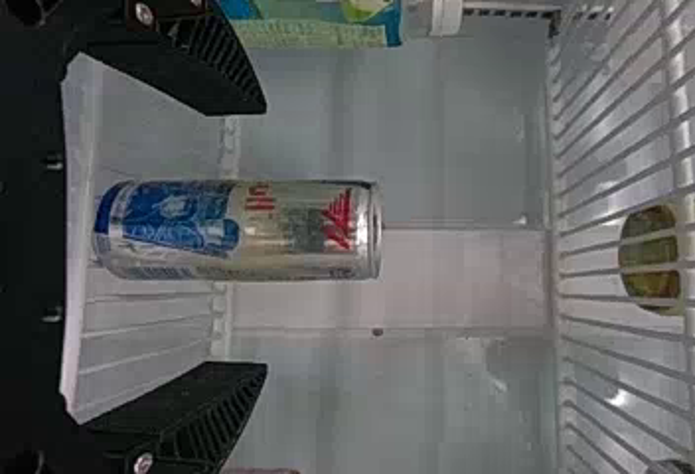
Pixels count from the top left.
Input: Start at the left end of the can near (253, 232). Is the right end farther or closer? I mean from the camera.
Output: closer
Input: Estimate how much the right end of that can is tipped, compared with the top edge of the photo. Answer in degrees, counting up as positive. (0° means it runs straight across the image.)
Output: 0
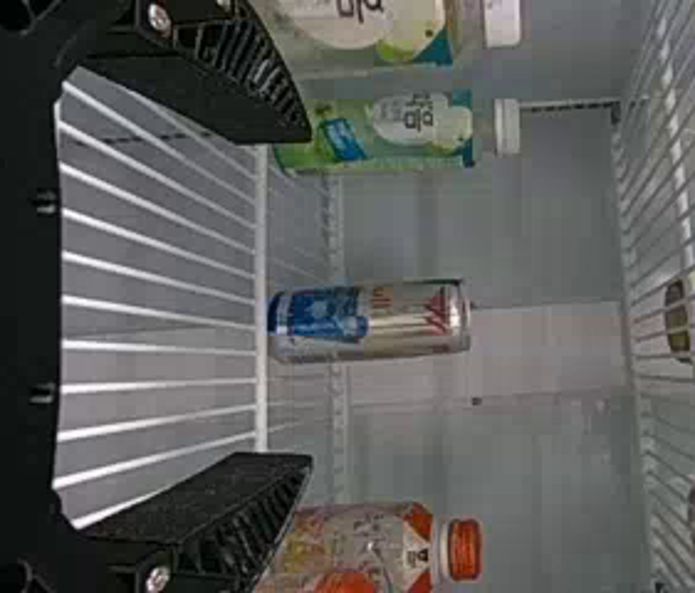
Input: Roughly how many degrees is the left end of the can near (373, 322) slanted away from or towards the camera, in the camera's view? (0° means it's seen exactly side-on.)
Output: away by 14°
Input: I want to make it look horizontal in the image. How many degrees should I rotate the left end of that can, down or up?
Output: turn it up by 6°
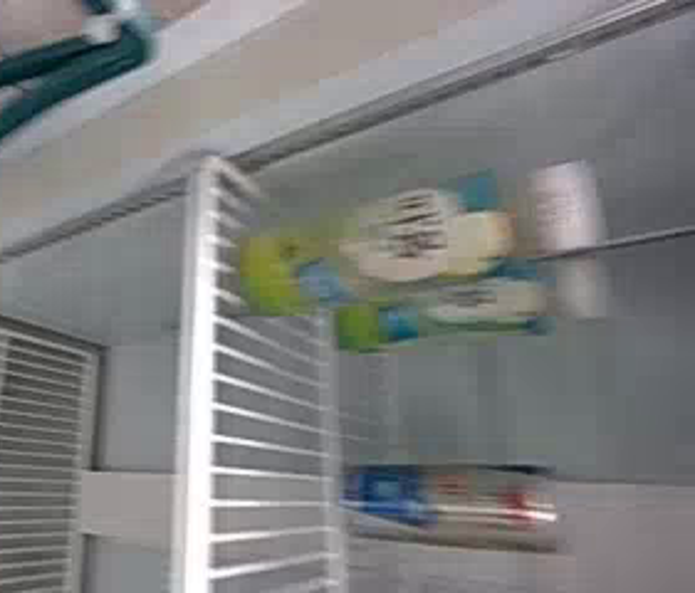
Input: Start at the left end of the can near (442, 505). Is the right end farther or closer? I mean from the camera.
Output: closer
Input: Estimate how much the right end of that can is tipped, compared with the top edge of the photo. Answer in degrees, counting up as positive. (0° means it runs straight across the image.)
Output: -5
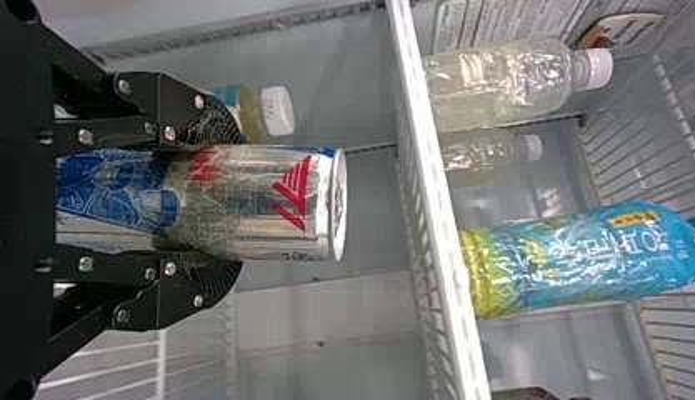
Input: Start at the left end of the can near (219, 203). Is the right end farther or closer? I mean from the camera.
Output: closer
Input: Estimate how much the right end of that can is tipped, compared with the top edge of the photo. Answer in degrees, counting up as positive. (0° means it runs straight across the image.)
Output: -2
